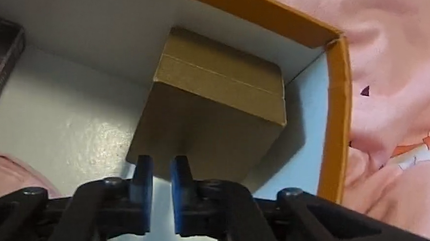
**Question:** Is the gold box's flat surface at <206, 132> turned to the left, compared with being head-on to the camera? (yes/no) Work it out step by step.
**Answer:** Normal (right, down, forward): (-0.11, 0.68, -0.72)
Result: yes

